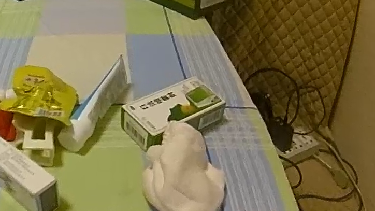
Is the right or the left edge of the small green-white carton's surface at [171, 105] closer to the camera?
The left edge.
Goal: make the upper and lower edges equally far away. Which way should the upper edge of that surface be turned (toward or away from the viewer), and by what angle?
Turn it 51 degrees toward the viewer.
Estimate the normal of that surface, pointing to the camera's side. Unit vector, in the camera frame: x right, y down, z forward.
[0.16, -0.77, -0.61]
